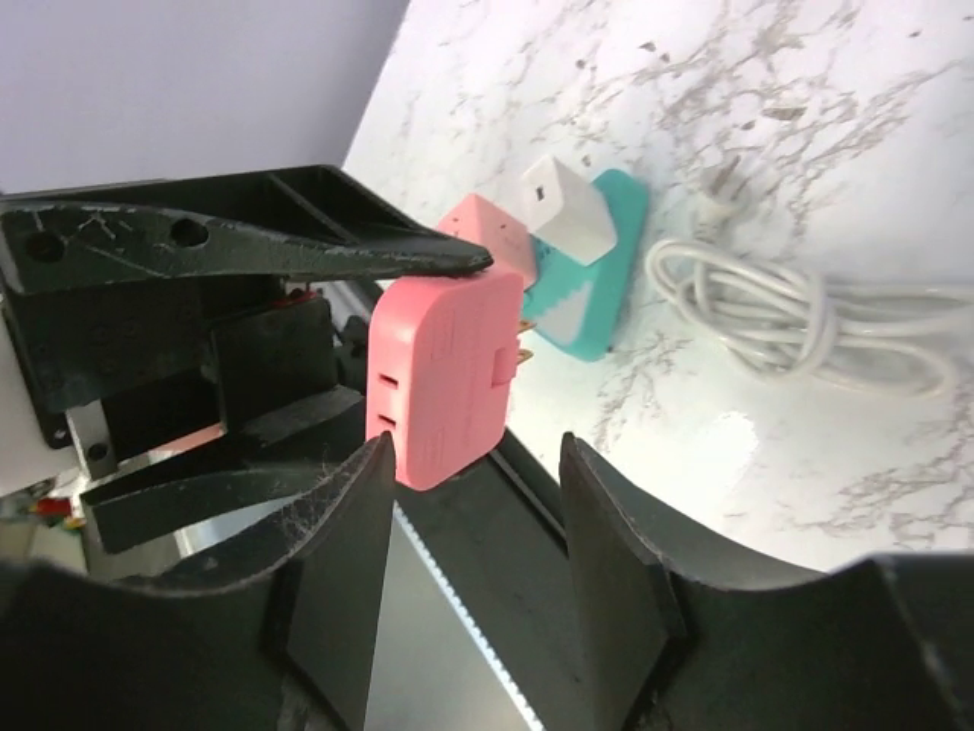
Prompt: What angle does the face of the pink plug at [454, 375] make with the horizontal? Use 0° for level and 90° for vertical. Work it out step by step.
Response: Normal (right, down, forward): (0.79, 0.29, -0.54)
Up: (-0.69, -0.09, -0.72)
Result: 80 degrees

